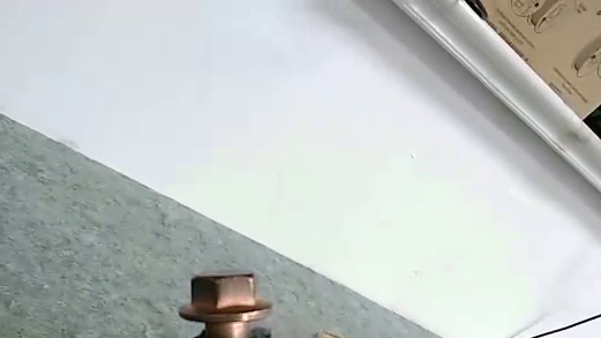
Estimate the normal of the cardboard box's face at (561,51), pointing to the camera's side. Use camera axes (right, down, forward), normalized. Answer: [0.19, 0.47, -0.86]
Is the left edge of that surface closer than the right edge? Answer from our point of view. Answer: Yes.
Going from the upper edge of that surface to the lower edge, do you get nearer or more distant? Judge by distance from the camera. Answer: More distant.
